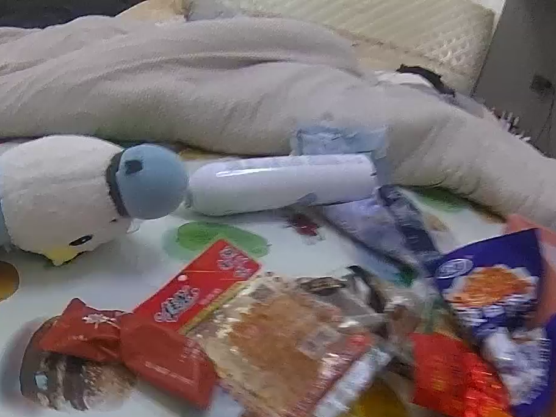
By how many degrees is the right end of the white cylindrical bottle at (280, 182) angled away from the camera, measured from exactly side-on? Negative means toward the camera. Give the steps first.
Ends: right (375, 176); left (184, 194)
Axis, left to right (right, down, forward): (0.93, -0.12, 0.35)
Result: 22

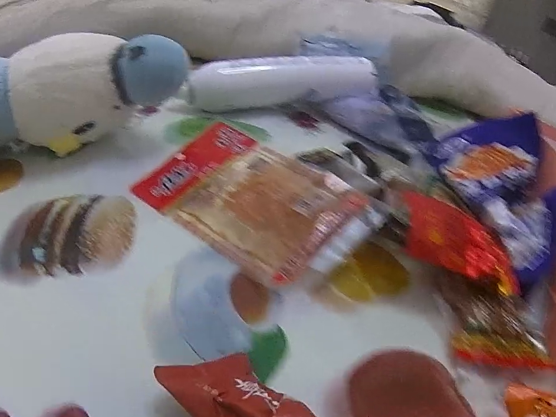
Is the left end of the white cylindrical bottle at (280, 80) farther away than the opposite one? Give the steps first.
Ends: left (186, 94); right (376, 75)
Axis, right to left (right, down, forward): (-0.93, 0.20, -0.30)
Result: No

